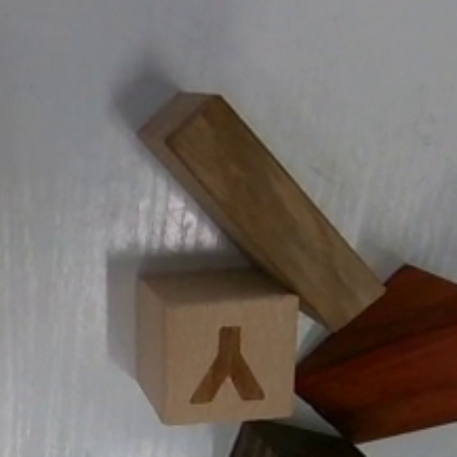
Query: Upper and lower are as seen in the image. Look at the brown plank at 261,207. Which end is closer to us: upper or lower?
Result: upper
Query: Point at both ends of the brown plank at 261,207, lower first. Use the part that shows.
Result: 359,313 and 167,105
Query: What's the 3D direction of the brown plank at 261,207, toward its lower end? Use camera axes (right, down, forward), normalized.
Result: x=0.64, y=0.71, z=0.29
